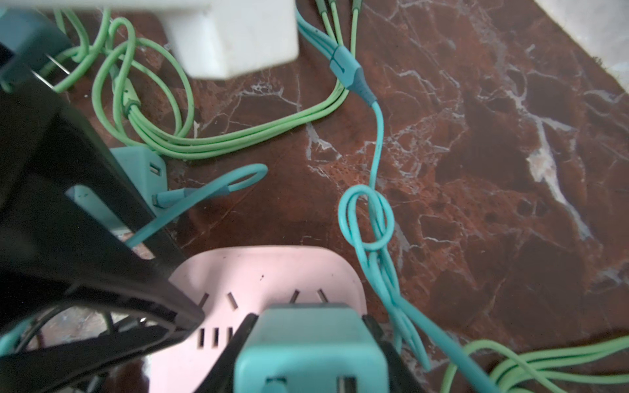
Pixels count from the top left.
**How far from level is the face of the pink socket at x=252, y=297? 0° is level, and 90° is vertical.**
2°

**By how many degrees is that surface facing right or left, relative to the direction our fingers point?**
3° right

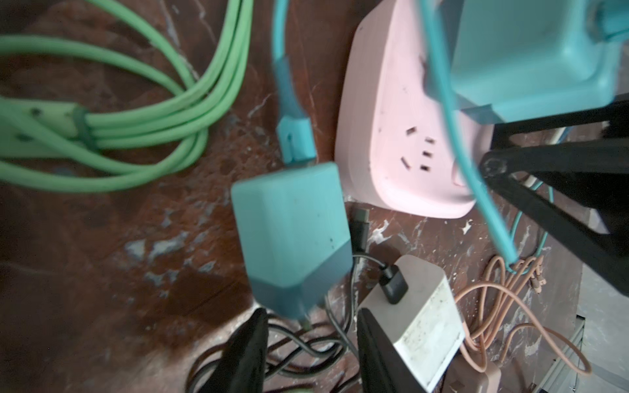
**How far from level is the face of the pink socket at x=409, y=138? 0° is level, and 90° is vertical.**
1°

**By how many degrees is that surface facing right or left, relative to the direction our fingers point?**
29° right

